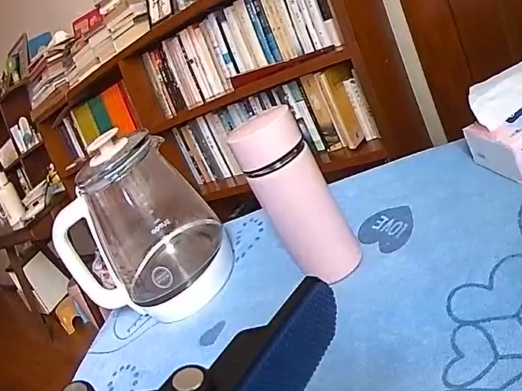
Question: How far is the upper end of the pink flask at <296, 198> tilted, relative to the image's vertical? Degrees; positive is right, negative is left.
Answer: -31

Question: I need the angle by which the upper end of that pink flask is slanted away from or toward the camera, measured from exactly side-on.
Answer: 23° toward

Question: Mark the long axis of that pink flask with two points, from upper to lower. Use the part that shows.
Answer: <252, 118> and <345, 276>

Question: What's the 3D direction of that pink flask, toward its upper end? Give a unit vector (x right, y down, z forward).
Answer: x=-0.50, y=-0.80, z=-0.33

